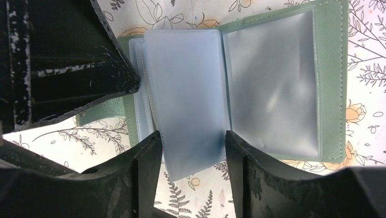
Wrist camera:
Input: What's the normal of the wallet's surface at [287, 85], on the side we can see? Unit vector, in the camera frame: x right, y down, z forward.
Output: (-0.49, 0.10, -0.86)
